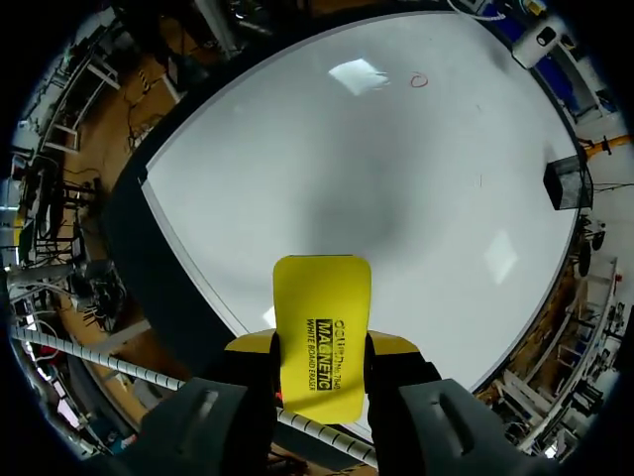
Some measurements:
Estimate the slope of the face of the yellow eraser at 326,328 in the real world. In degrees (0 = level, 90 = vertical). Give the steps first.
Normal (right, down, forward): x=-0.03, y=-0.12, z=-0.99
Up: x=-0.04, y=0.00, z=-1.00
Result: 7°

